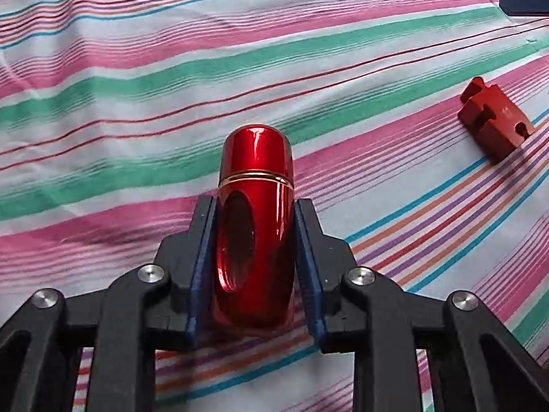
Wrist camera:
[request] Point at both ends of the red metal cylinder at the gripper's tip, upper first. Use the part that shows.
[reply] column 257, row 125 and column 253, row 332
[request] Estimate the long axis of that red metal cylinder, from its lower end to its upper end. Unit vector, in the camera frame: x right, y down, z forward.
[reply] [-0.01, -0.92, 0.40]
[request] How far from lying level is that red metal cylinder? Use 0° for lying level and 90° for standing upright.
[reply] 2 degrees.
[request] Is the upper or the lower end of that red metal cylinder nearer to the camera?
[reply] Lower.
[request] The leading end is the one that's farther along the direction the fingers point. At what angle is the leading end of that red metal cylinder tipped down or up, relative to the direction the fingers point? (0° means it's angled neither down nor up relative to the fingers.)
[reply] 37 degrees up.
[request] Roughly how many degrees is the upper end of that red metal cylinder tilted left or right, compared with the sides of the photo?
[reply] 1 degree right.
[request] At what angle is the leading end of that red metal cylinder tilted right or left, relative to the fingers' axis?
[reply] 2 degrees right.
